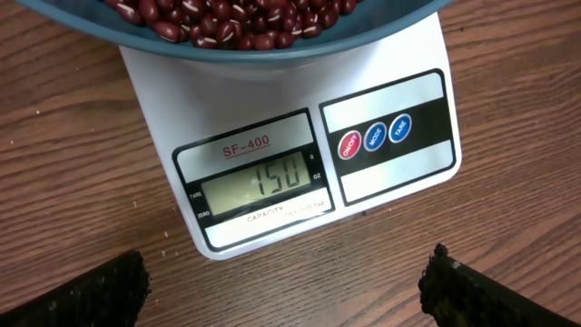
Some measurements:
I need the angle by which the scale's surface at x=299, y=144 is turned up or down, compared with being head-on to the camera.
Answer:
Down by 8 degrees.
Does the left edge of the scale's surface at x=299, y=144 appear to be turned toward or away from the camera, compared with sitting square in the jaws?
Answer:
Toward the camera.
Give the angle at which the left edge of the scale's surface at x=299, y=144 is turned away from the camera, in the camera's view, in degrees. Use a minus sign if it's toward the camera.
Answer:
-11
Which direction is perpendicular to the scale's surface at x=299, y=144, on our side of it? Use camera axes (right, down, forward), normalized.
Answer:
(0.17, 0.19, -0.97)
